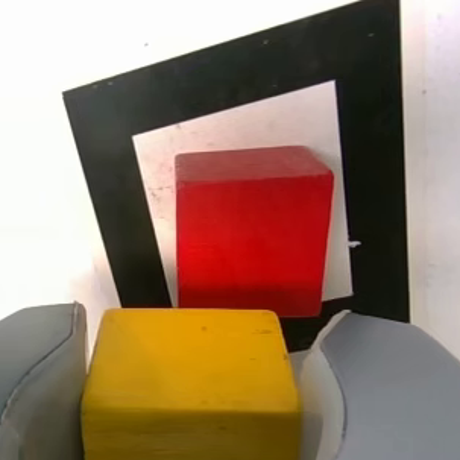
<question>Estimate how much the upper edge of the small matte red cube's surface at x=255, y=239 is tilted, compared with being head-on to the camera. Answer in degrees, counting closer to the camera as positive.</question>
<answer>18</answer>
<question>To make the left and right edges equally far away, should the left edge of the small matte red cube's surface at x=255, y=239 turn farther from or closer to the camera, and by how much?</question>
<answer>Turn it farther from the camera by 8 degrees.</answer>
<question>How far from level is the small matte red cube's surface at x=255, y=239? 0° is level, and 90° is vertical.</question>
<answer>1 degree.</answer>
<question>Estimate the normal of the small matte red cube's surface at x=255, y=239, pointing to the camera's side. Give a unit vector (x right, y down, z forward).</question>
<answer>x=0.10, y=0.30, z=-0.95</answer>
